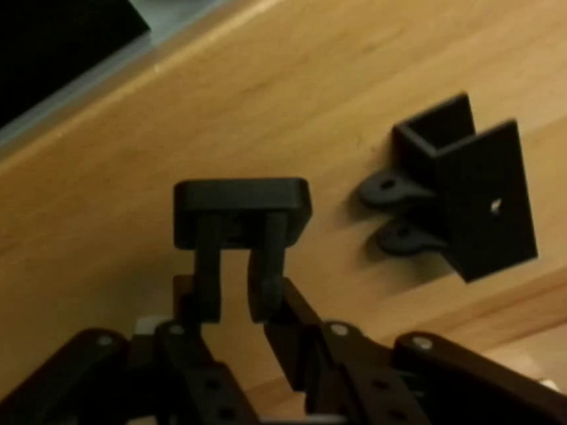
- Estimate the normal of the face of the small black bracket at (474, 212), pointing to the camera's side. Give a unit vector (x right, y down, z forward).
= [0.28, 0.49, -0.83]
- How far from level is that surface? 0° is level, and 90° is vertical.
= 3°
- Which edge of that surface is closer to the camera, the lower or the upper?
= The upper edge
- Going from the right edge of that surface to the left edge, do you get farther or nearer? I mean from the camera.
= Nearer
